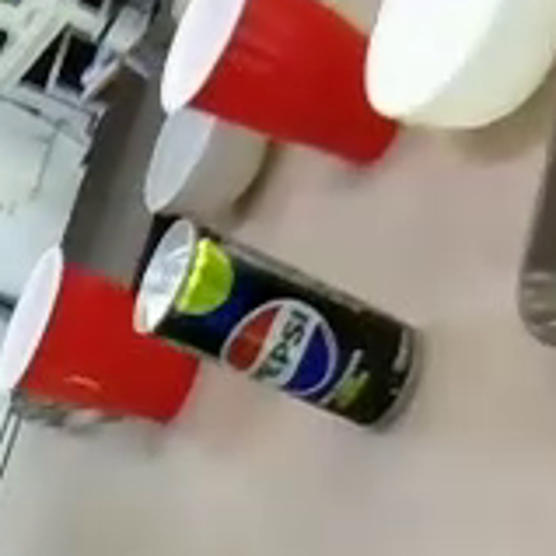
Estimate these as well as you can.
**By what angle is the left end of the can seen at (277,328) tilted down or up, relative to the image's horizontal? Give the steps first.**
Ends: left (145,271); right (407,389)
Result: up by 24°

